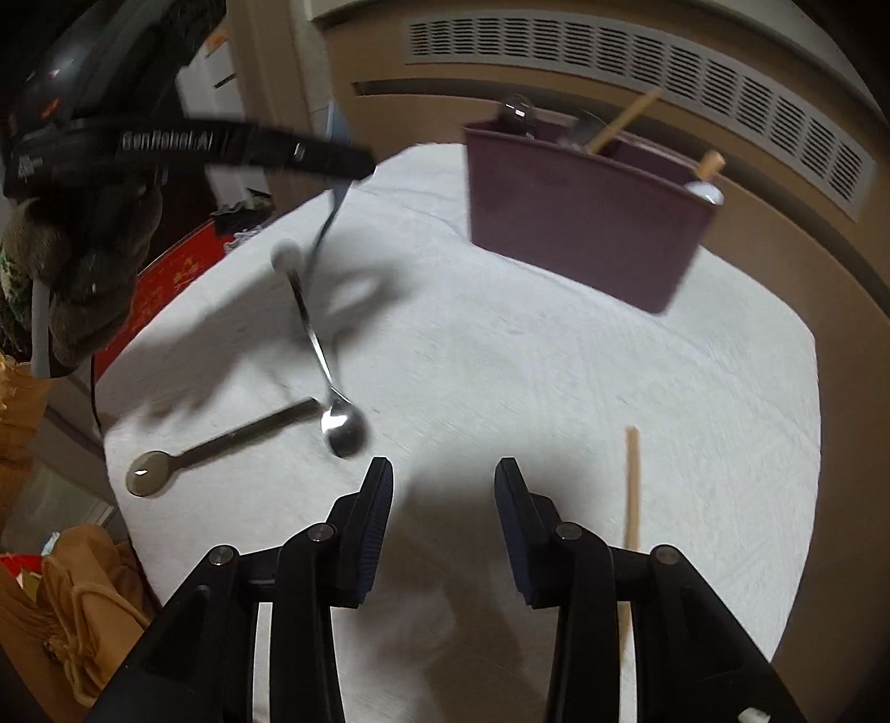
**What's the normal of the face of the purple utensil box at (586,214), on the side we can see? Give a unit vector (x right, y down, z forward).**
[-0.52, 0.70, -0.49]

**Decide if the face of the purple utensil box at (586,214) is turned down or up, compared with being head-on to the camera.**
down

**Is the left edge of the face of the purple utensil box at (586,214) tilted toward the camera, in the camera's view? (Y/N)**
N

